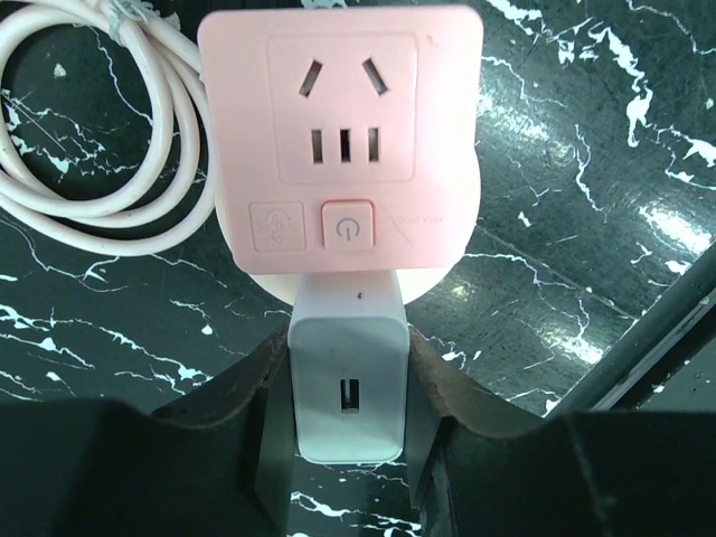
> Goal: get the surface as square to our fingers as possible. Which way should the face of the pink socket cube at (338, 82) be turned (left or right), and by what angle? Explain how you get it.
Normal (right, down, forward): x=0.03, y=0.43, z=-0.90
Fingers: x=0.01, y=-0.76, z=0.66
Result: turn it 2° left
